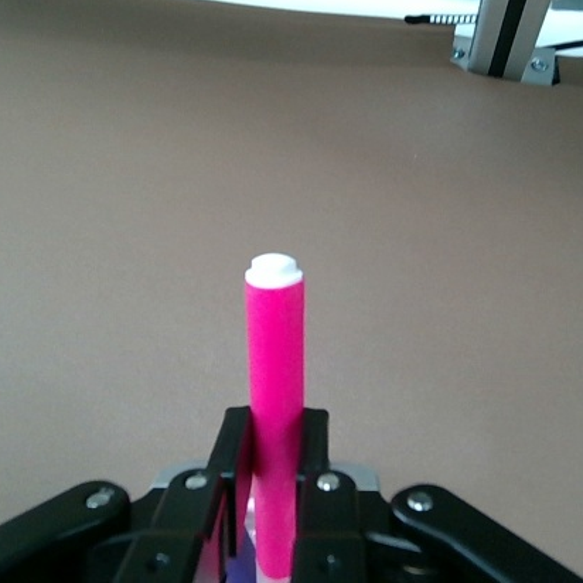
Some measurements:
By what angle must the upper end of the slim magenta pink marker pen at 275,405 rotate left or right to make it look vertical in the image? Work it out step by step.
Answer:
Ends: upper 277,253; lower 274,581
Result: Turn it 1 degree left.
